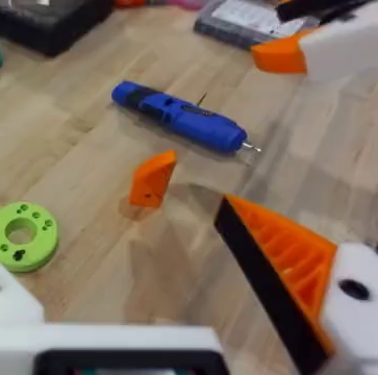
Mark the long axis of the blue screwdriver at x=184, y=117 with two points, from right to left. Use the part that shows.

x=260, y=151 and x=114, y=87

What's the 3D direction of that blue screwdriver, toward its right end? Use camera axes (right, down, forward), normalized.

[0.86, 0.49, -0.16]

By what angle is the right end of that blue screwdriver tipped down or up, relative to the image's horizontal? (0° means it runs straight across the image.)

Down by 24°

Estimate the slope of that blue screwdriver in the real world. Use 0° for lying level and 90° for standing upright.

2°

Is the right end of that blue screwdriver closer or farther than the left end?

Closer

